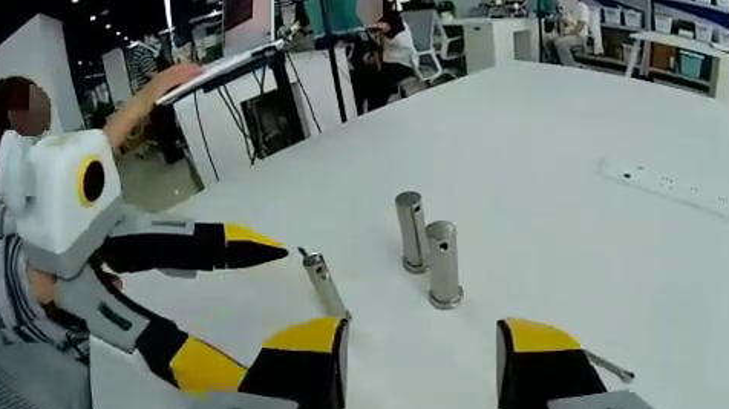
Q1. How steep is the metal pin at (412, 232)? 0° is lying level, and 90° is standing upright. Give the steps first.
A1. Ends: lower (417, 273); upper (407, 191)
Axis, upper to lower (right, down, forward): [0.17, 0.84, 0.51]
Up: [-0.19, -0.82, -0.53]
Result: 88°

